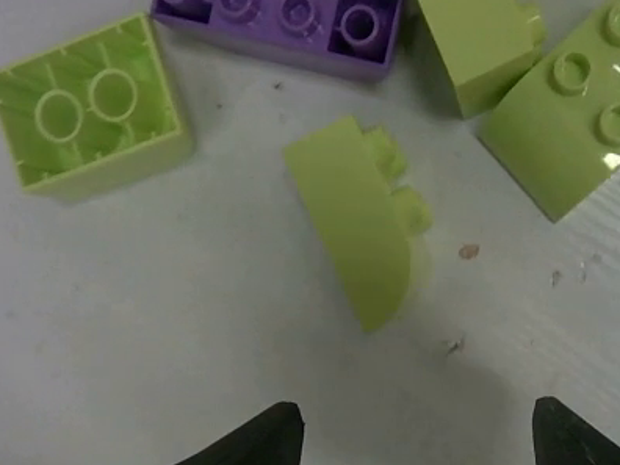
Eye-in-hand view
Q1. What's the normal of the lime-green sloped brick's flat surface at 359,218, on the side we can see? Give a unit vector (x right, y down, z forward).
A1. [-0.29, -0.03, -0.96]

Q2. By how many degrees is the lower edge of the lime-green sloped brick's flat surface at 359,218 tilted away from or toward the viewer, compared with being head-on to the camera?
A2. toward by 3 degrees

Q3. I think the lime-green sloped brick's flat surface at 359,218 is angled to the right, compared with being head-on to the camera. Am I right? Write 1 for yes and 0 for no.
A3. 0

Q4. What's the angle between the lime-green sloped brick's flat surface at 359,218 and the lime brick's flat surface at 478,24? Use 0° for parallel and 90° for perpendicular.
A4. 1 degree

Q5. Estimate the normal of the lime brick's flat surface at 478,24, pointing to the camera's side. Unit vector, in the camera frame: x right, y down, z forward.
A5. [-0.28, -0.04, -0.96]

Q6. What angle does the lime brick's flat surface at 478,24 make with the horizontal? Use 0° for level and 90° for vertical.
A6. 1 degree

